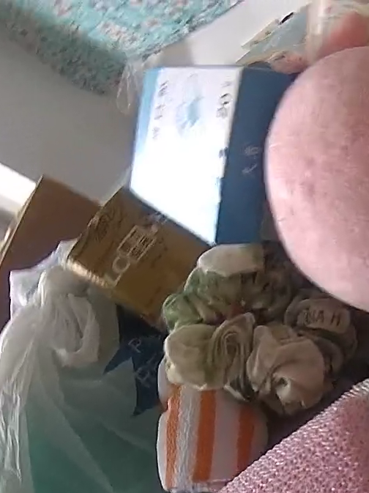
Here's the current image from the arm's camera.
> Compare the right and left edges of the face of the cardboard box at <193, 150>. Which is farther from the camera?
Left
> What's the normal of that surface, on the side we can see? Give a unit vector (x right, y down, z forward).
[-0.91, 0.07, -0.42]
